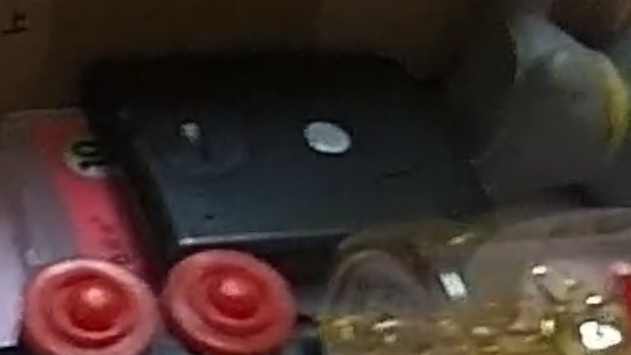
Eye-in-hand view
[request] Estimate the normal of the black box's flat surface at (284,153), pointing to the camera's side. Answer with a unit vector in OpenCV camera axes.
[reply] (0.27, -0.73, -0.63)
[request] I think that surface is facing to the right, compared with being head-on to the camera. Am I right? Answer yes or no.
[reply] yes
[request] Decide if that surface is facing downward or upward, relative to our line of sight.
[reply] upward
